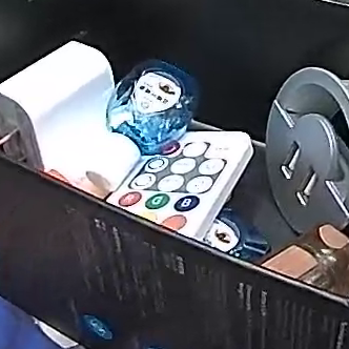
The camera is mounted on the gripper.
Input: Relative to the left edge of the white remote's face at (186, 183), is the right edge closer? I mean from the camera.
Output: yes
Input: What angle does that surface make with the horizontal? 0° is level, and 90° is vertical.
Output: 13 degrees
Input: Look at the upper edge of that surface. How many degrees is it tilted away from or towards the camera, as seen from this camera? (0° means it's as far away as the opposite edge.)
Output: 54 degrees away from the camera
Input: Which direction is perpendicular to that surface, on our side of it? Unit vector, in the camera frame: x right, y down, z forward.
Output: (-0.26, -0.79, -0.55)
